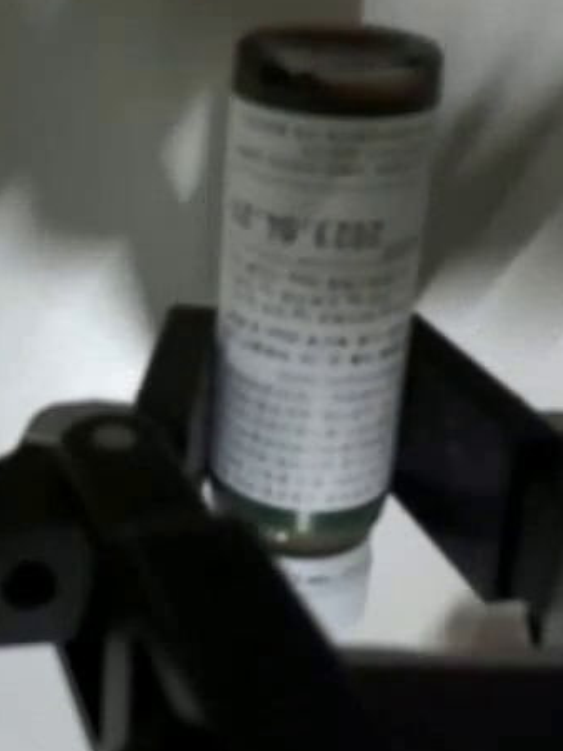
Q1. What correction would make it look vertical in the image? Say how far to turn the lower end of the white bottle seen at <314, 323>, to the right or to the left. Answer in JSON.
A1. {"turn": "right", "degrees": 2}

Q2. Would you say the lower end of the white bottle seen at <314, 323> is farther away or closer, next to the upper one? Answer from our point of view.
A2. Farther away.

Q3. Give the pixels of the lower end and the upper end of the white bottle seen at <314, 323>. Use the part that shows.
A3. <305, 631> and <323, 24>

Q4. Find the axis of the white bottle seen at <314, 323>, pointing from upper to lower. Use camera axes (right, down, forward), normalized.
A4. x=-0.03, y=0.91, z=0.42

